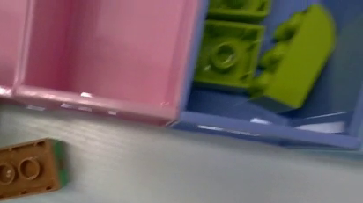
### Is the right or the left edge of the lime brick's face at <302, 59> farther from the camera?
the right edge

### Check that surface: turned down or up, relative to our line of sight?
up

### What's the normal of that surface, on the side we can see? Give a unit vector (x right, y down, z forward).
x=0.11, y=-0.12, z=-0.99

